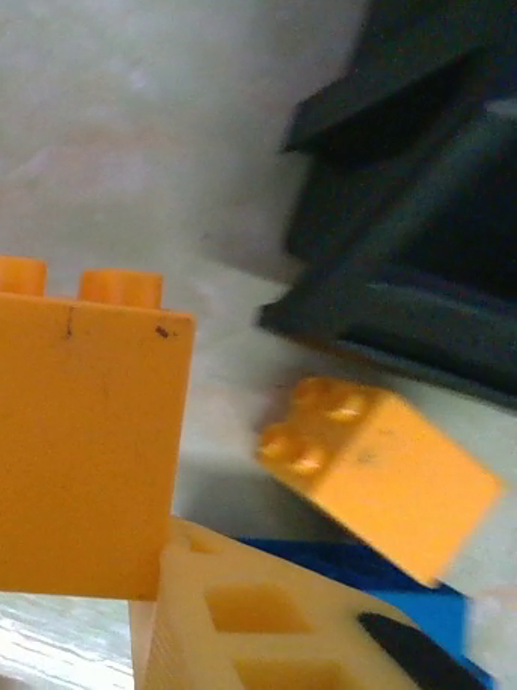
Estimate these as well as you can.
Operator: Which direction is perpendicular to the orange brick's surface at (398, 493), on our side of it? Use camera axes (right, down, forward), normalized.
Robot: x=0.41, y=0.09, z=-0.91
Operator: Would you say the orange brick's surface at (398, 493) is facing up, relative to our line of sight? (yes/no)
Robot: No
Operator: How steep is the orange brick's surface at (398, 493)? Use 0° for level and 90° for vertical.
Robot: 1°
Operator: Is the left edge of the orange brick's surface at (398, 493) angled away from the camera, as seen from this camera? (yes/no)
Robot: No
